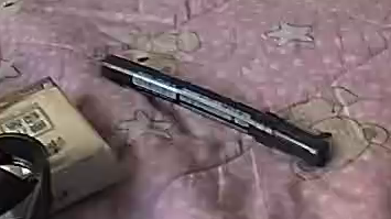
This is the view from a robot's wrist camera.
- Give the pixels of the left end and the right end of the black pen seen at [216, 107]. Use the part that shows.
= [101, 63] and [328, 158]
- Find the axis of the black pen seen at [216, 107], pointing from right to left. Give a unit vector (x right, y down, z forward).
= (-0.80, -0.32, 0.52)
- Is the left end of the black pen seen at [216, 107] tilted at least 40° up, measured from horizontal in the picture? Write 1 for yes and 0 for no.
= 0
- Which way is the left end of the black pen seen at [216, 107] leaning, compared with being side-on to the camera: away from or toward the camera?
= Away from the camera
